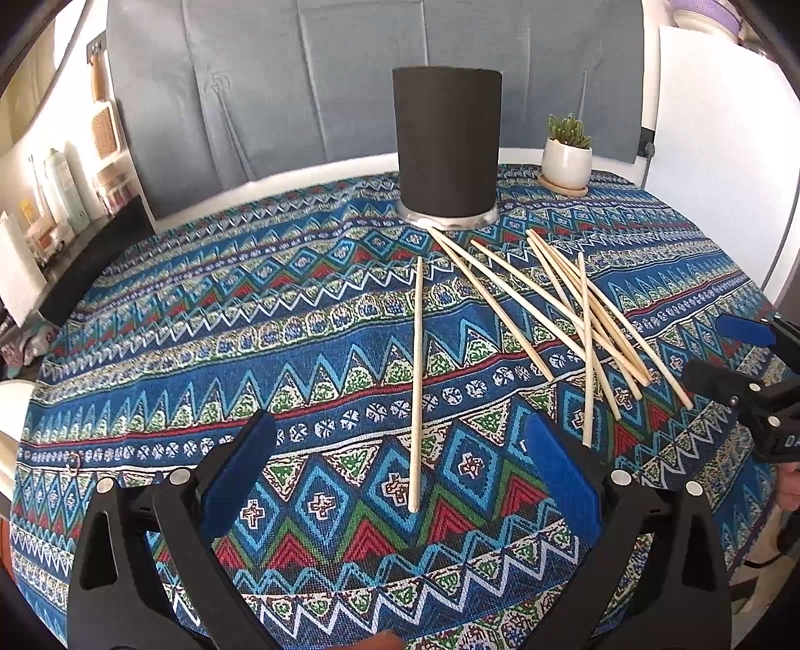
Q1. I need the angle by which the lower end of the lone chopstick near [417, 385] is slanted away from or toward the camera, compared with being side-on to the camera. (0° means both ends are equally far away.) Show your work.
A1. Ends: lower [413, 513]; upper [418, 256]
Axis, upper to lower (right, down, forward): [-0.05, 0.71, -0.70]
Result: 41° toward

